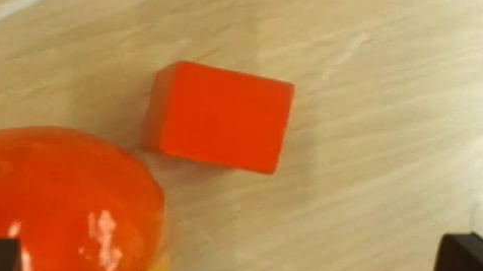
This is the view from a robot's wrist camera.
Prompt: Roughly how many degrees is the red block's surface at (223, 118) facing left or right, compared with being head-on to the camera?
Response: 14 deg right

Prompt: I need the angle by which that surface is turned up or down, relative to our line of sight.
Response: 1 deg down

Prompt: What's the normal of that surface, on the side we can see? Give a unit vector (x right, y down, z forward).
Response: [0.26, 0.03, -0.96]

